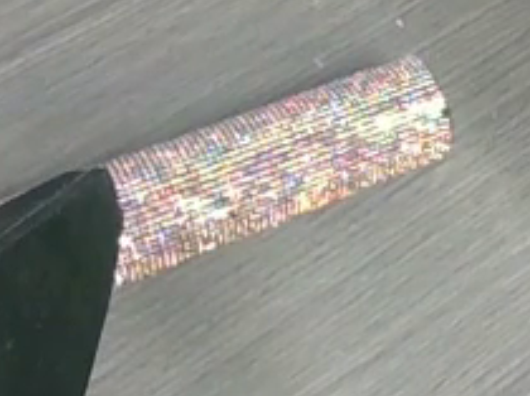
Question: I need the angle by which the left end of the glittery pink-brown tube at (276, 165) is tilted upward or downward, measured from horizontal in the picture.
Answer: Down by 22 degrees.

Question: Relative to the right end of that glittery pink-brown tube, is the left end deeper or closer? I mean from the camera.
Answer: Closer.

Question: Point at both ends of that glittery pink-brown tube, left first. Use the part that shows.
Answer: (98, 236) and (443, 98)

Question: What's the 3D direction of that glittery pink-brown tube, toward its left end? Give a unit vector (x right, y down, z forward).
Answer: x=-0.91, y=0.37, z=-0.20

